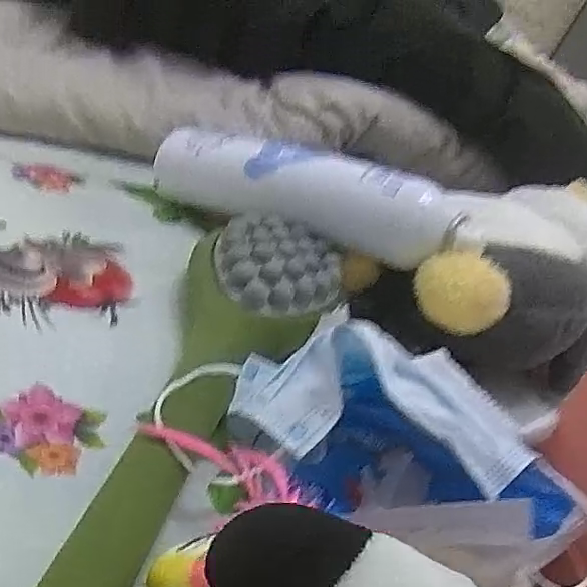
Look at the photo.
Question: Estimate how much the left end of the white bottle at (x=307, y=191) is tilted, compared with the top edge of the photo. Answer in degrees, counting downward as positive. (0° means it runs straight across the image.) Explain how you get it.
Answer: Ends: left (x=156, y=157); right (x=456, y=237)
Result: -15

